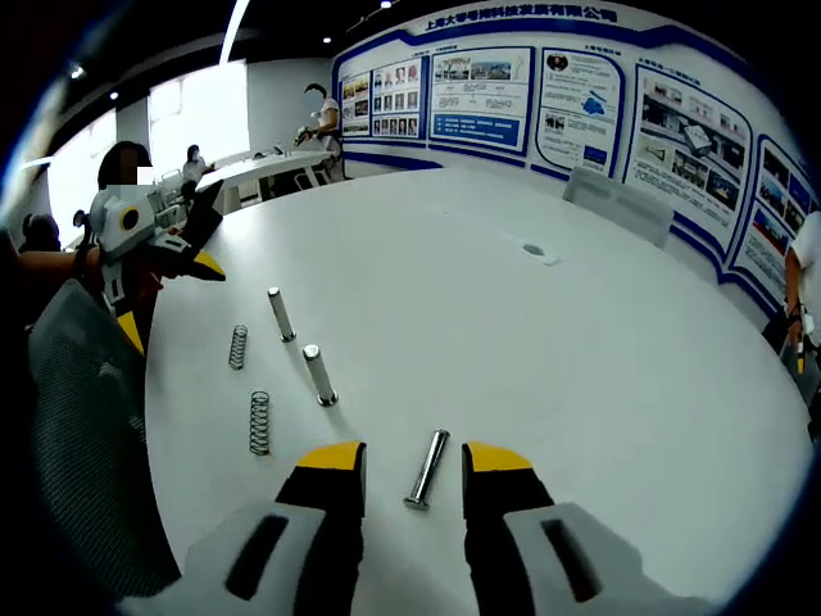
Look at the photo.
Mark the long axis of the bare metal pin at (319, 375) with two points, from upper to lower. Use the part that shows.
(308, 344) and (330, 405)

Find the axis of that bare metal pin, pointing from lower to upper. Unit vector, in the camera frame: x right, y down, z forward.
(0.03, -0.78, -0.62)

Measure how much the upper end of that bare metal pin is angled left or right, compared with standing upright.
0 degrees

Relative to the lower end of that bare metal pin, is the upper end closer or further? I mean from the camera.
closer

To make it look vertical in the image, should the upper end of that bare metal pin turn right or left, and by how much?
turn it right by 20 degrees

